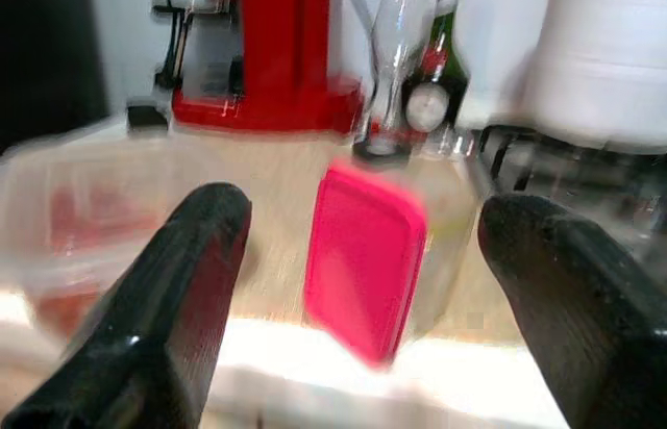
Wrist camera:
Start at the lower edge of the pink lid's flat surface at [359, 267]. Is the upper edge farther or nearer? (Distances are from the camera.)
Nearer.
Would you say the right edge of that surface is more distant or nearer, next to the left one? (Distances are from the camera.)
Nearer.
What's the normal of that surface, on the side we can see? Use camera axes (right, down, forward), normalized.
[-0.70, 0.21, -0.68]
